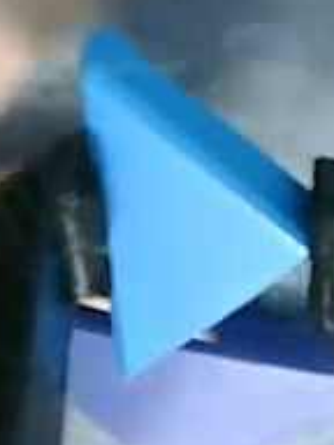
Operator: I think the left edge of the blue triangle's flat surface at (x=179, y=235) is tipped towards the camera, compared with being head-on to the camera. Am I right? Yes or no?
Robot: no
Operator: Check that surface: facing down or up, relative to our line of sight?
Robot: down
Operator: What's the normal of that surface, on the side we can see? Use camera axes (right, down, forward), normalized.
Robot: x=-0.38, y=0.61, z=-0.69
